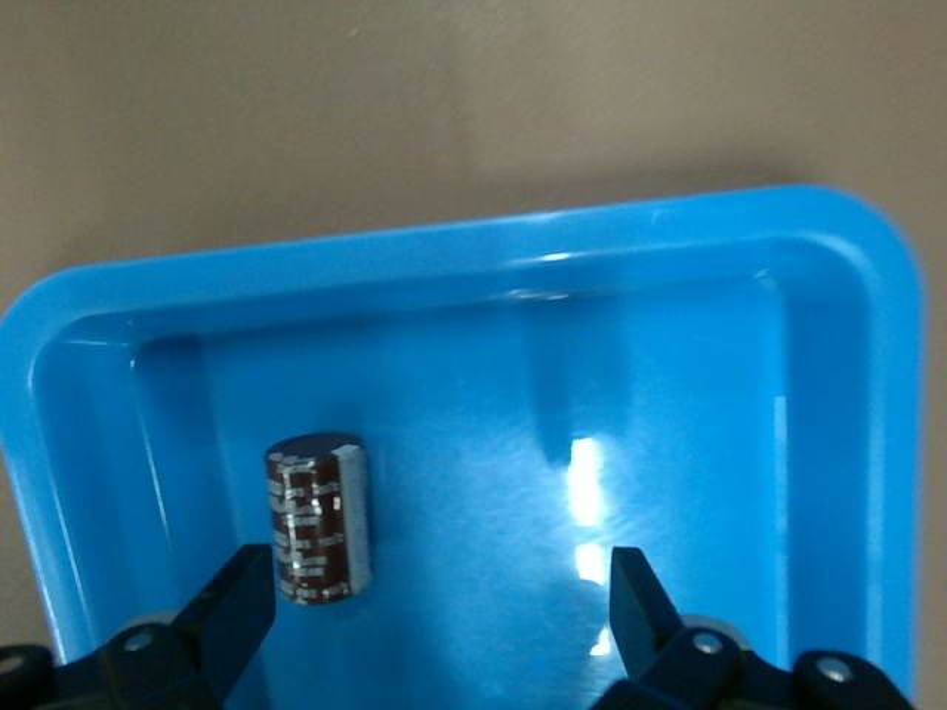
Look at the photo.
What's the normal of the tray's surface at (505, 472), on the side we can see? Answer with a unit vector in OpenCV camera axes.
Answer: x=-0.01, y=0.17, z=-0.98
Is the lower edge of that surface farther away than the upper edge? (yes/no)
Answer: yes
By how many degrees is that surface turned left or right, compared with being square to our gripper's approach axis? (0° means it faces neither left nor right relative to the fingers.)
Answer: 0°
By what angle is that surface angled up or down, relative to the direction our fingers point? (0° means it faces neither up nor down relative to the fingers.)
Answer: 6° down
